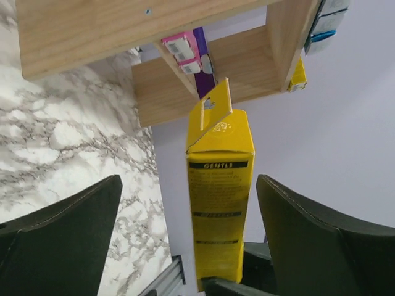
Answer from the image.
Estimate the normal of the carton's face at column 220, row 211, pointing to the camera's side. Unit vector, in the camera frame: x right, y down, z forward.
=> x=-0.02, y=0.61, z=-0.79
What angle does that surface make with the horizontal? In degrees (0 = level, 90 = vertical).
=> 90°
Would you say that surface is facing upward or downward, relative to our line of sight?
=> downward
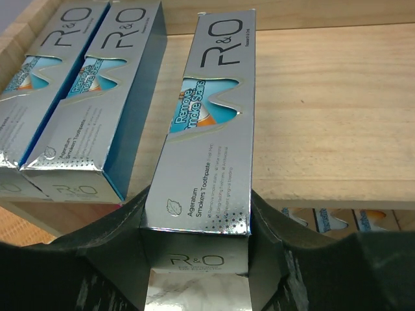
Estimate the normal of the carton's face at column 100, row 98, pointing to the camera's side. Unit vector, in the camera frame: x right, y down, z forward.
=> x=-0.07, y=-0.57, z=-0.82
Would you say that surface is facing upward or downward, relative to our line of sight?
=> upward
